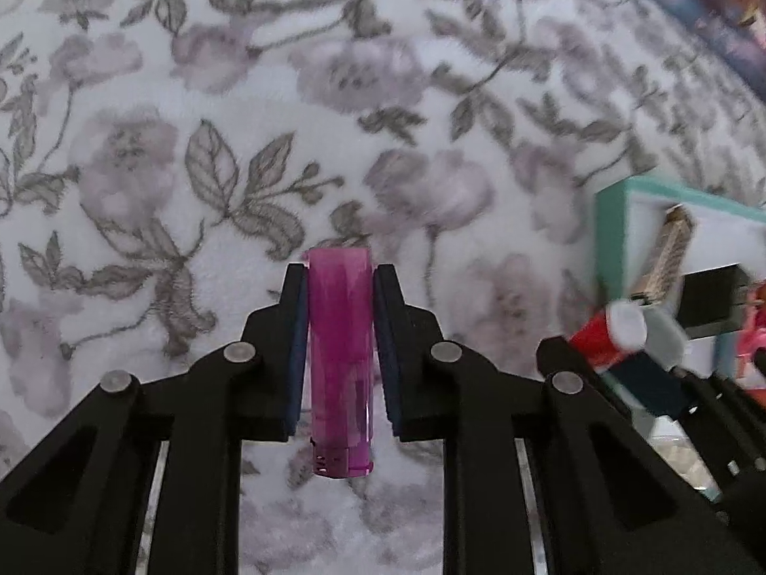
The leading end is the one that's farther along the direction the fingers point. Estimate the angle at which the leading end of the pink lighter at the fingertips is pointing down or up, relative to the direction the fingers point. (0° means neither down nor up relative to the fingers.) up by 65 degrees
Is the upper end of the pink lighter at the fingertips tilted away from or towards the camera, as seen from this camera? towards
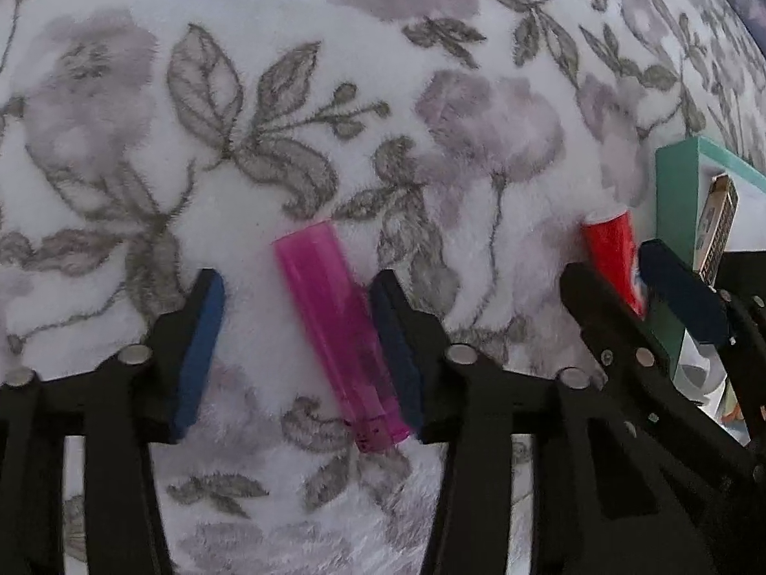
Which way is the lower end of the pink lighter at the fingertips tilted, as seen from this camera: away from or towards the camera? away
